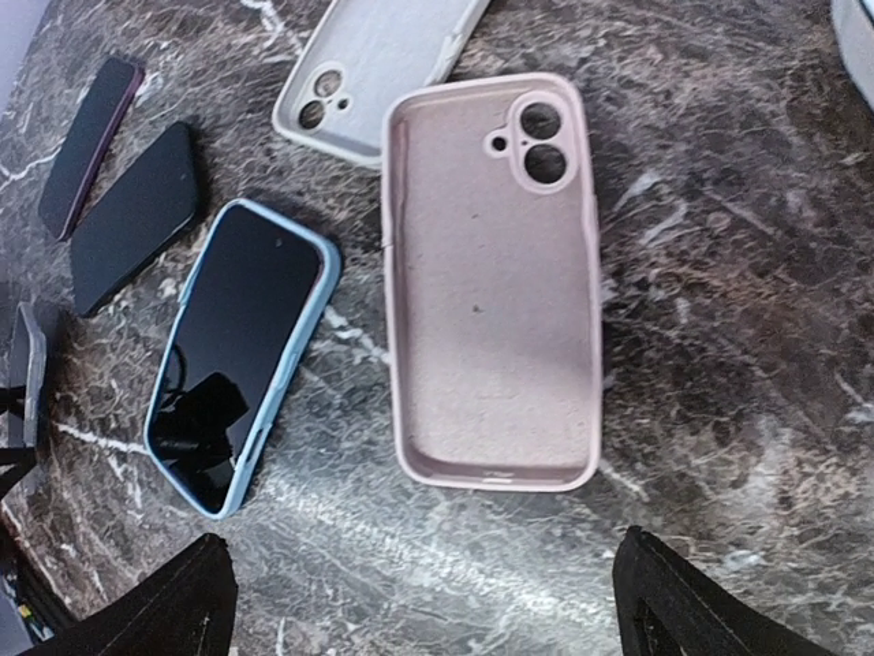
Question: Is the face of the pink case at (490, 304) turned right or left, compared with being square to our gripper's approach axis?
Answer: left

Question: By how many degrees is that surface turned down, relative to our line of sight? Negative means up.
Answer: 0

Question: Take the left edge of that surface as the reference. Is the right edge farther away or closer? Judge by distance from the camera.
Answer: closer

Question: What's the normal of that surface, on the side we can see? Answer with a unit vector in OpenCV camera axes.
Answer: (-0.28, 0.04, -0.96)

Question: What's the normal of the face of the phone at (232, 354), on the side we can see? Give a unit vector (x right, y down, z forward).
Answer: (-0.33, -0.03, -0.94)

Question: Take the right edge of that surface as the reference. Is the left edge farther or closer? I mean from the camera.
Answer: farther

